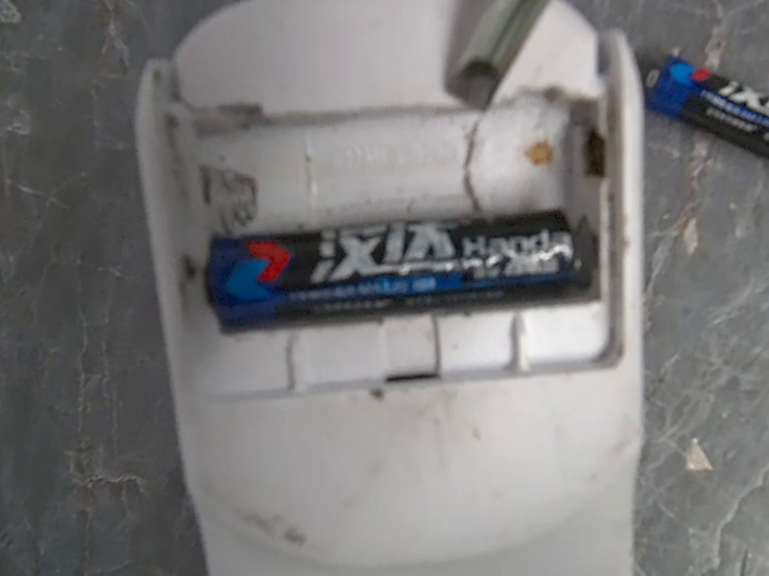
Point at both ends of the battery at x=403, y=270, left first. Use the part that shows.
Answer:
x=206, y=285 and x=595, y=254
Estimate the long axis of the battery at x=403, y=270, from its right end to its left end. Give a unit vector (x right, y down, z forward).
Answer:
[-1.00, 0.08, -0.02]
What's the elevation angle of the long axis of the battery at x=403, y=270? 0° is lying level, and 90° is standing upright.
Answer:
18 deg.
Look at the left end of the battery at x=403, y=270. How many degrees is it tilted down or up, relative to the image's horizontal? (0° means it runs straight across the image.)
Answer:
4 deg down.
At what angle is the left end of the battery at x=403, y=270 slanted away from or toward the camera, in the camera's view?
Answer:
3 deg toward the camera.
